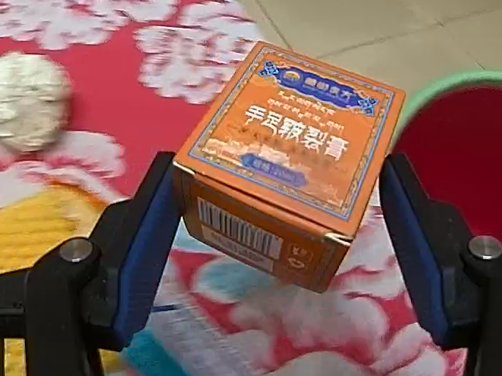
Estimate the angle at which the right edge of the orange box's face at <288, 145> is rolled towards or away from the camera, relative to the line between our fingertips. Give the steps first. Normal (right, down, forward): (0.03, -0.41, -0.91)
Line between the fingertips: (1.00, 0.01, -0.06)
Result: 5° away
